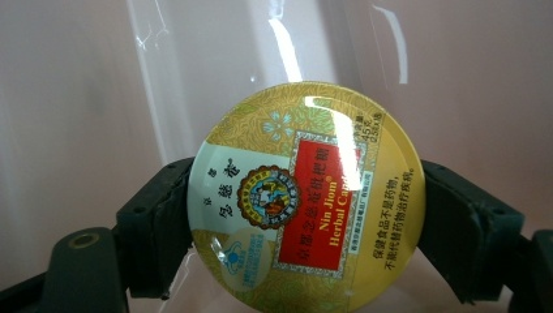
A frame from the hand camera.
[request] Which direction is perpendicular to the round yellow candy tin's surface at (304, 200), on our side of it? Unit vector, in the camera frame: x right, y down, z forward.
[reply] x=-0.01, y=0.05, z=-1.00
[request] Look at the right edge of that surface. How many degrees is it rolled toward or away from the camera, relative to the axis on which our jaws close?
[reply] 1° toward
